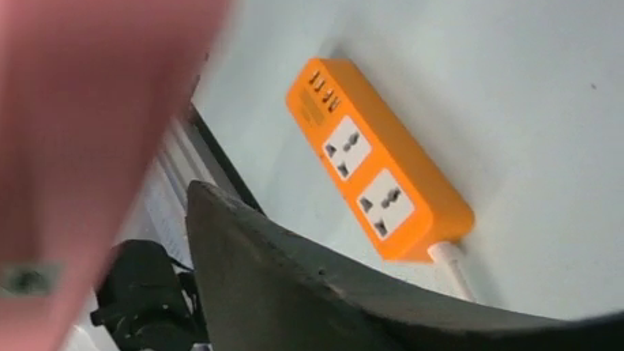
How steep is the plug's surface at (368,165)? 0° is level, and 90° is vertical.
1 degree.

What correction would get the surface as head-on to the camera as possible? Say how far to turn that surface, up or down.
Turn it down by 5 degrees.

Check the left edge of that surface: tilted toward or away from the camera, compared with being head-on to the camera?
Away.

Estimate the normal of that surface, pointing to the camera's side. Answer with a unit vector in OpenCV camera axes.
[-0.76, -0.05, -0.64]

